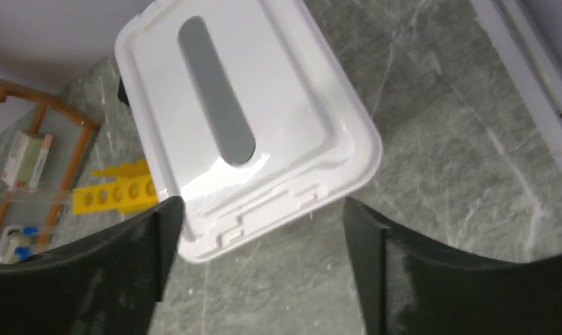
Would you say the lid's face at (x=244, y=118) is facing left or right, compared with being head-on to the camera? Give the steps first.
Normal (right, down, forward): [-0.40, -0.09, -0.91]
Result: left
